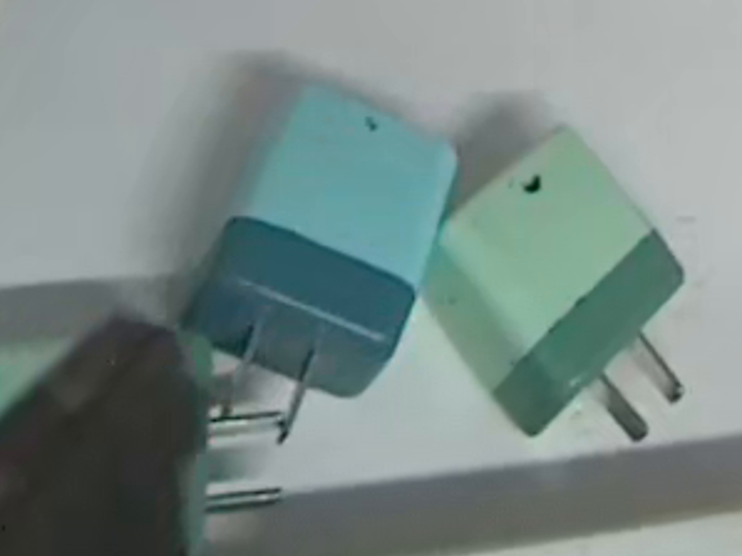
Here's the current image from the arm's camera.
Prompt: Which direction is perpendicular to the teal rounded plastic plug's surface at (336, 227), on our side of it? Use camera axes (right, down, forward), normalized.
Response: [0.32, -0.37, -0.87]

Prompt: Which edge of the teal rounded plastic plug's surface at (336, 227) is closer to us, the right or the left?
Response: Left.

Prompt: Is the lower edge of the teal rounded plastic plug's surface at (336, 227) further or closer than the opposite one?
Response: Closer.

